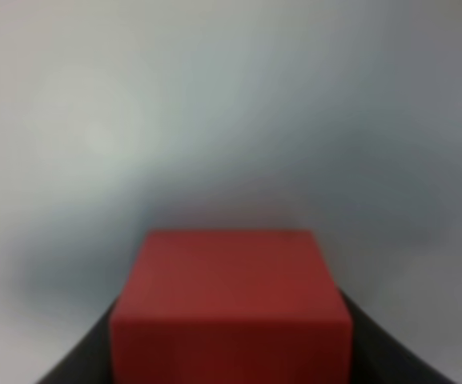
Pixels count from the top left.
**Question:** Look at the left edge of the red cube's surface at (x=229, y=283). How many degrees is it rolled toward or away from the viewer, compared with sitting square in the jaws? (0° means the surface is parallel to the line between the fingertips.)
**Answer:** 0°

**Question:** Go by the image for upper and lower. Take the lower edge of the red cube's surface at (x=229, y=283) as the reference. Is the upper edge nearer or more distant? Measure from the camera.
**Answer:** more distant

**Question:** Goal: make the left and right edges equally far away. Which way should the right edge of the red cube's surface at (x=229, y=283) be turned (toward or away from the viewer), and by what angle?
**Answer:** turn it 1° toward the viewer

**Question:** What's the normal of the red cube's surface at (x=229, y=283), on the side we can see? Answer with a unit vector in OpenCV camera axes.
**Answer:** [0.01, -0.93, -0.37]

